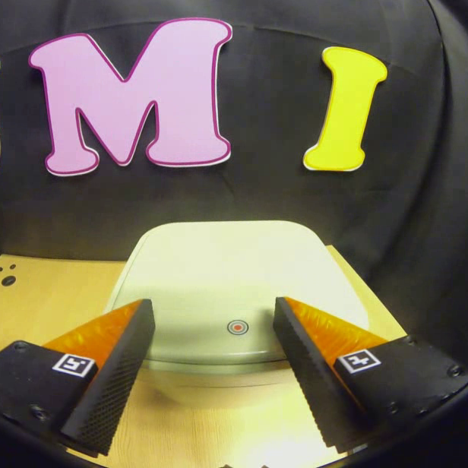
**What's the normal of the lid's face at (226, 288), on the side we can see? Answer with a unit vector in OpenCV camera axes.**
[0.02, -0.85, -0.53]

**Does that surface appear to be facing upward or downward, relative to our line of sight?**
upward

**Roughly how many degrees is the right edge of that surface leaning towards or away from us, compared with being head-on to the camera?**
1 deg away from us

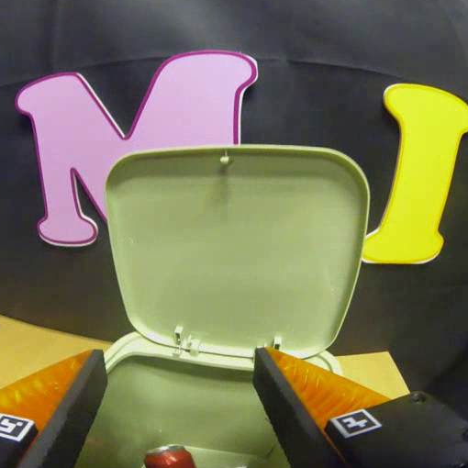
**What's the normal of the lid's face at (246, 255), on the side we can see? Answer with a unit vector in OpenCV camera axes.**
[-0.14, 0.33, -0.93]

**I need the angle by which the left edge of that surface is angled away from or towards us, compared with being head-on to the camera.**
6 deg away from us

